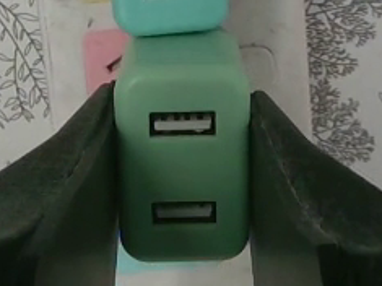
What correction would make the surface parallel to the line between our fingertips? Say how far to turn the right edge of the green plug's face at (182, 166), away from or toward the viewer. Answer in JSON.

{"turn": "toward", "degrees": 2}

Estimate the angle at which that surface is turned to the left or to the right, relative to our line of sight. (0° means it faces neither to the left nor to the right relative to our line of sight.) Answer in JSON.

{"direction": "right", "degrees": 1}

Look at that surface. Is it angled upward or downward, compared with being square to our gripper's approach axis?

up

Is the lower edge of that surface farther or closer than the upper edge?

farther

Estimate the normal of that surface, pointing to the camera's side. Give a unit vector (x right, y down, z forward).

(0.03, 0.34, -0.94)

